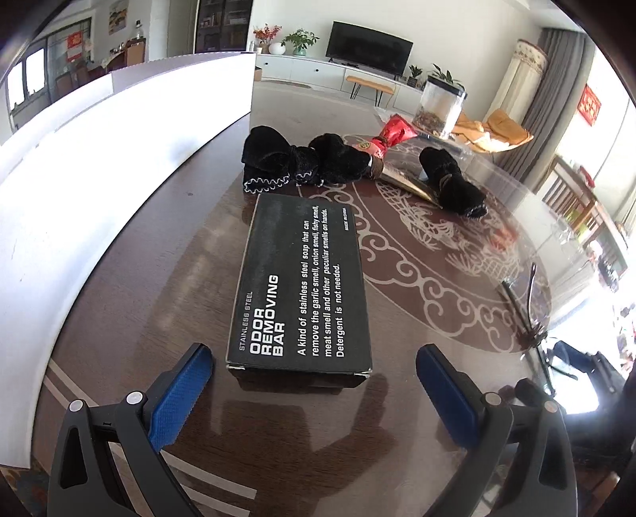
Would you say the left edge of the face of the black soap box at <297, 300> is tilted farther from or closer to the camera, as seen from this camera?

Closer

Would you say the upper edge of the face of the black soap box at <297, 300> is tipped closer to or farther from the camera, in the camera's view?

Farther

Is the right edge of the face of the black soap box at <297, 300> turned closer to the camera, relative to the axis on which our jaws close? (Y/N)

N

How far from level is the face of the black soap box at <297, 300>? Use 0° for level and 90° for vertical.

0°

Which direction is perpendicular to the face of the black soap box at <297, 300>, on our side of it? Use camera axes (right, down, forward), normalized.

x=0.19, y=-0.61, z=-0.77

